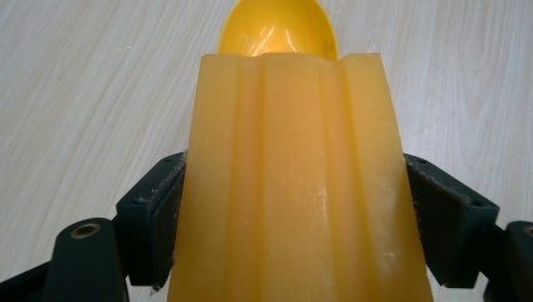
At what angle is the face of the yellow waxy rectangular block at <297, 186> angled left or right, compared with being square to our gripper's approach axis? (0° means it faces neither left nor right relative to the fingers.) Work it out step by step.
Normal (right, down, forward): [-0.01, -0.35, -0.94]
Fingers: [0.00, -0.30, 0.95]
Result: 0 degrees

